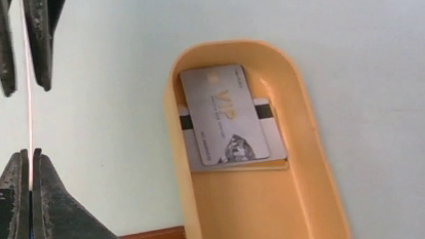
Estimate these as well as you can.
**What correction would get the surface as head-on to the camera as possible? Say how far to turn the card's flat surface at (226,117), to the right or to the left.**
Turn it to the left by 19°.

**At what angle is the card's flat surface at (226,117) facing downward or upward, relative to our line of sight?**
Upward by 22°.

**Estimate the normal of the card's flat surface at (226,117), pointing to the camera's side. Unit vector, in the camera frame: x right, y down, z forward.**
(0.28, -0.35, -0.90)

